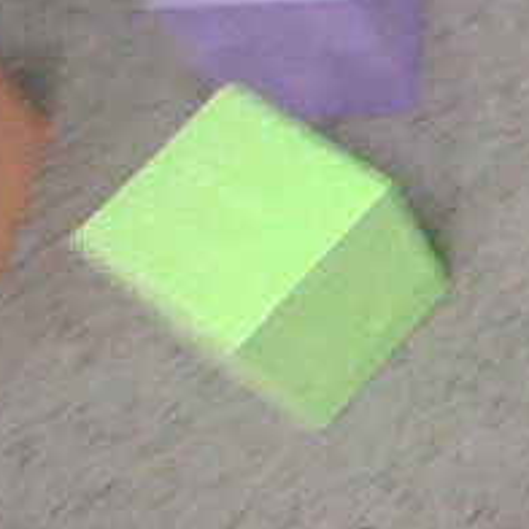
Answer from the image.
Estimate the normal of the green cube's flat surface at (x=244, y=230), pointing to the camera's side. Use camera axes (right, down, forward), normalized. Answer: (-0.35, -0.46, -0.82)
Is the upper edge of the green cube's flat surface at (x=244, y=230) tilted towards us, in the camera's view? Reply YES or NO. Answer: NO
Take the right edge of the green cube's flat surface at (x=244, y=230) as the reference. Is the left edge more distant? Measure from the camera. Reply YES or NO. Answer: YES
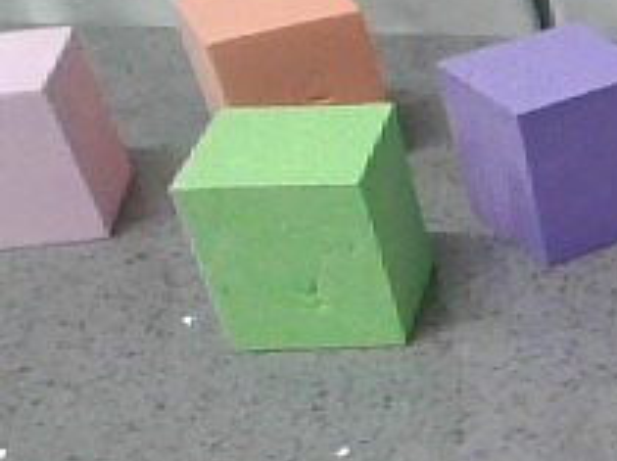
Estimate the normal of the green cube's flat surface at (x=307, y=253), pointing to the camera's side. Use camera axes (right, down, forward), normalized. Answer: (-0.24, 0.50, -0.83)
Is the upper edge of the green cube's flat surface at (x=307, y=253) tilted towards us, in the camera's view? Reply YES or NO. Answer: YES
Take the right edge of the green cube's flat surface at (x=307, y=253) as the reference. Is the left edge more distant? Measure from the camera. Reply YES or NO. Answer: YES
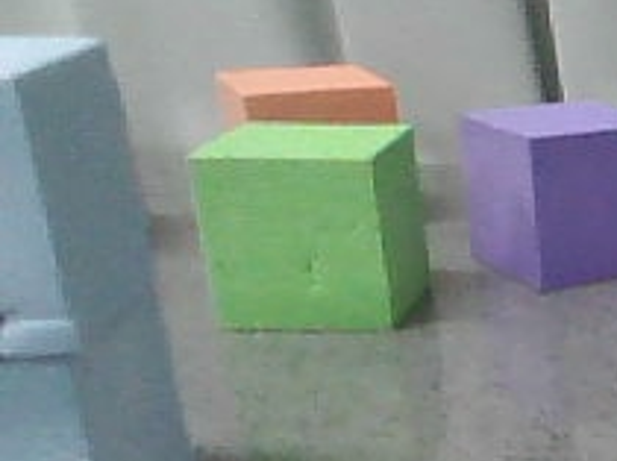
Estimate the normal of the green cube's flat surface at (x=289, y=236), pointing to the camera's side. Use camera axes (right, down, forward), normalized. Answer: (-0.29, 0.28, -0.91)
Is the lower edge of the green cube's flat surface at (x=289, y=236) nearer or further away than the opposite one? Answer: Further away.
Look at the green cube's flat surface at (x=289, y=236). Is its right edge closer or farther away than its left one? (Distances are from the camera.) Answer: Closer.
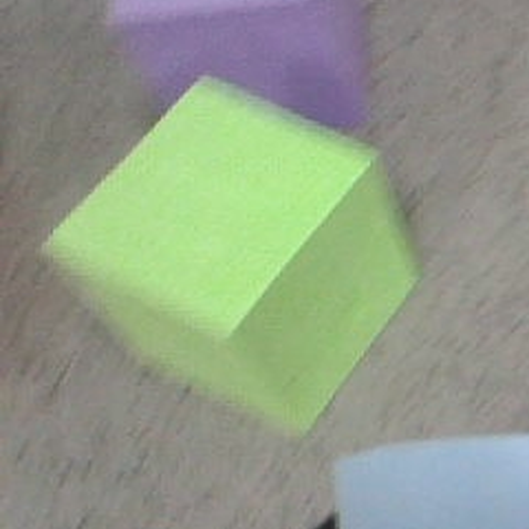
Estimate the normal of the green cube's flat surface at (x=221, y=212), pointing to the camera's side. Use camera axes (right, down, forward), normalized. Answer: (-0.29, -0.54, -0.79)
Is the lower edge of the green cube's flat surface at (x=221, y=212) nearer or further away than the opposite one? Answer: Nearer.
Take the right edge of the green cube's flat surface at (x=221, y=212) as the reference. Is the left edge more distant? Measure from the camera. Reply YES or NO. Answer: YES
